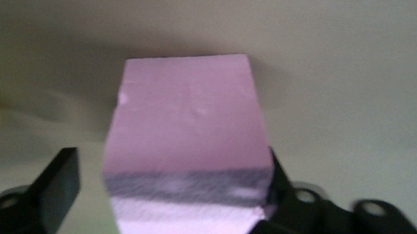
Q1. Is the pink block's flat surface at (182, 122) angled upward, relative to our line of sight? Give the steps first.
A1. Normal (right, down, forward): [0.01, -0.63, -0.77]
Result: yes

